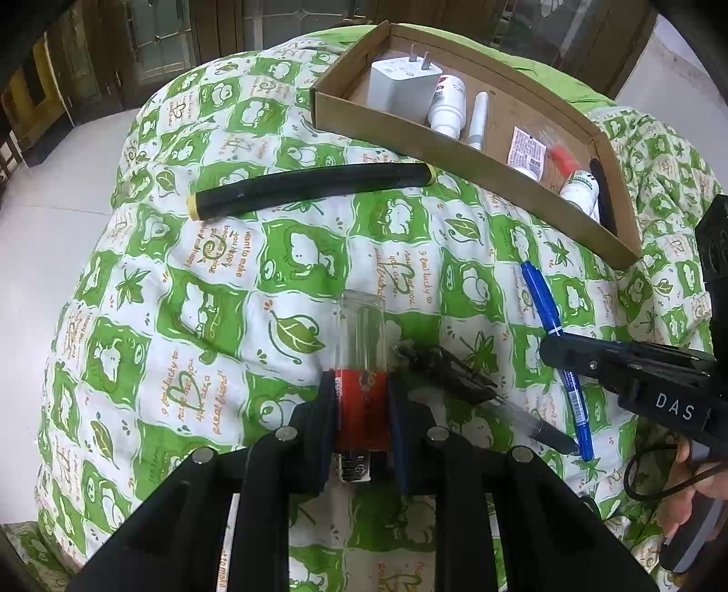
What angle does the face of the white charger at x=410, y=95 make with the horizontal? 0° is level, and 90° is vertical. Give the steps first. Normal (right, down, forward): [0.53, 0.83, -0.18]
Up: [0.18, -0.42, -0.89]
Result: 85°
